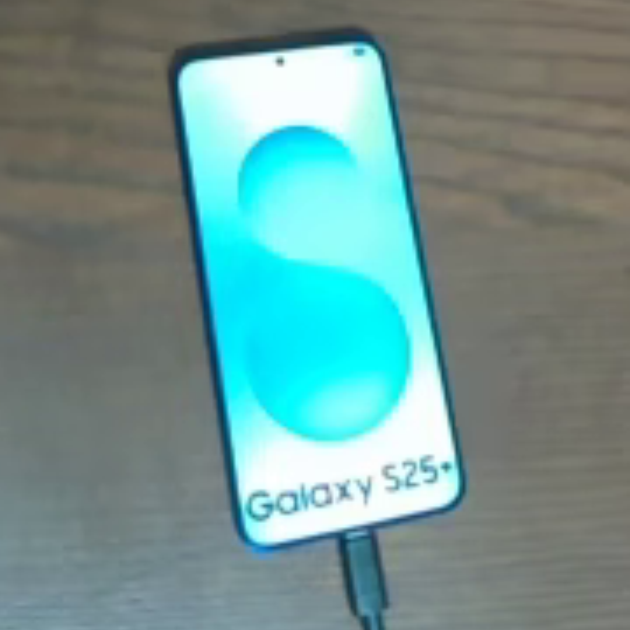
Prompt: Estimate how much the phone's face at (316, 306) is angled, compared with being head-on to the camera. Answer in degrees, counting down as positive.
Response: -3

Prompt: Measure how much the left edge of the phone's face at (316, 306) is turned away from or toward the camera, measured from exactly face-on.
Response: 13 degrees toward

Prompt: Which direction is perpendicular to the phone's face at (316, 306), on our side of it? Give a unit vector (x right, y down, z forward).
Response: (0.22, -0.04, -0.97)

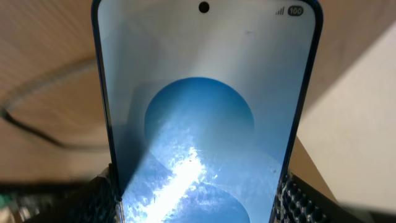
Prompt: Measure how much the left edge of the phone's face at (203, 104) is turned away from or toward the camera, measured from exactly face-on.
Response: 1 degree away

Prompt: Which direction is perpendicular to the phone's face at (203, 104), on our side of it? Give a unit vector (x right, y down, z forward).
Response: (-0.04, 0.35, -0.94)

